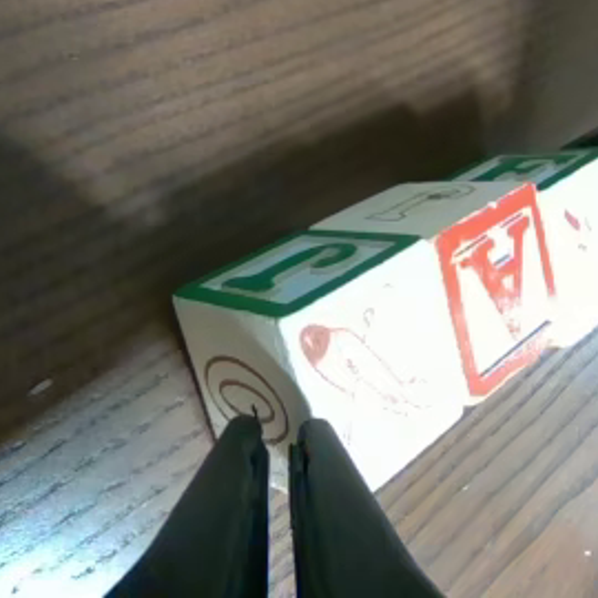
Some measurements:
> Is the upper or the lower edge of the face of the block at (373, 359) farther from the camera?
lower
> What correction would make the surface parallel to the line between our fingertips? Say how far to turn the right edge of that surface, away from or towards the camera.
turn it towards the camera by 37 degrees
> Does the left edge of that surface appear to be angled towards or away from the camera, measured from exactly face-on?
towards
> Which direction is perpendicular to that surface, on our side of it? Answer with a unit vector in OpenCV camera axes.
(0.62, 0.12, -0.78)
